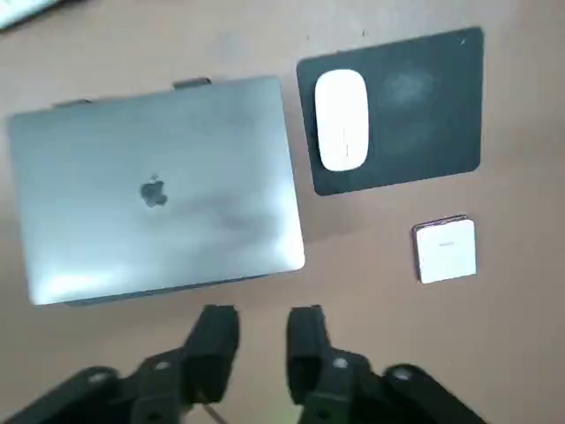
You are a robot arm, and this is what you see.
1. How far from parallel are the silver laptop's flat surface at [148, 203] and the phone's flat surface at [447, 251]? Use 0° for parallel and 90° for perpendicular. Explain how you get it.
Normal (right, down, forward): x=-0.04, y=0.02, z=-1.00
Other normal: x=-0.05, y=0.35, z=-0.94
Result: 19°
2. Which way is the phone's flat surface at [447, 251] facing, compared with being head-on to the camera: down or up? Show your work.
Normal (right, down, forward): x=-0.05, y=0.35, z=-0.94
Result: Down
